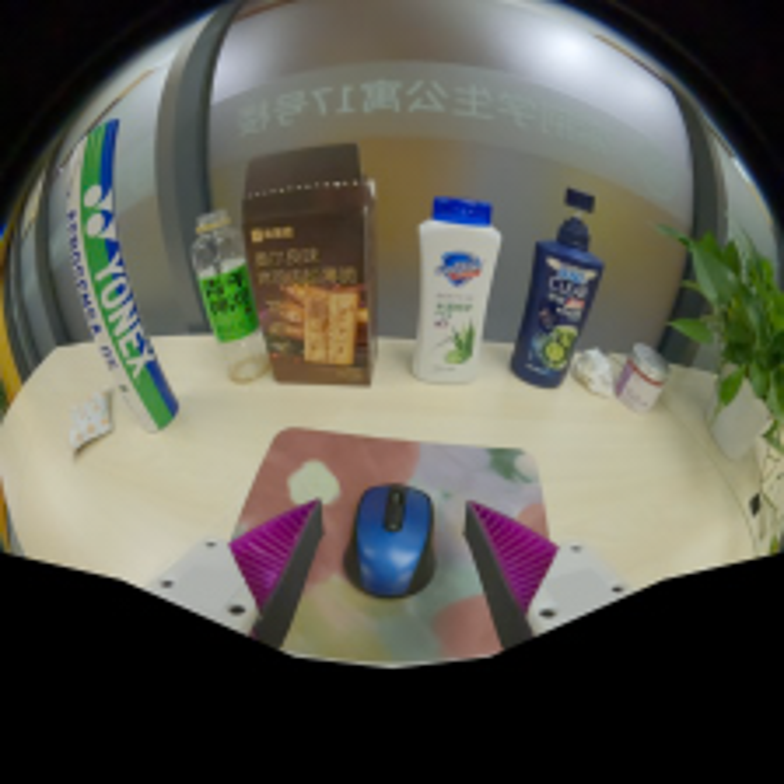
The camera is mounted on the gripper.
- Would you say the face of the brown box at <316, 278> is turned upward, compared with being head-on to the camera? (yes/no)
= No
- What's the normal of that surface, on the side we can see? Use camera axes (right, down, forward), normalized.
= (-0.06, 0.66, -0.75)
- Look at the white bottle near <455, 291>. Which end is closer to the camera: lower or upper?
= The upper end
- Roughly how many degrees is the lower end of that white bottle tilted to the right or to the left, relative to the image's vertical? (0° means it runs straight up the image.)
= 7 deg to the left
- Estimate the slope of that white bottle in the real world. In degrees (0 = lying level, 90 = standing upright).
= 89 deg
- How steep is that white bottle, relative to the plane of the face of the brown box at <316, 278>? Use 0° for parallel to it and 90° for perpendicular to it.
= 1 deg
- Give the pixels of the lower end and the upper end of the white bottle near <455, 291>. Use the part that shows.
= <443, 383> and <465, 200>
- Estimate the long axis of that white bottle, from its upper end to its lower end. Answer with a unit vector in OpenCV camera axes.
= (-0.02, 0.77, 0.64)
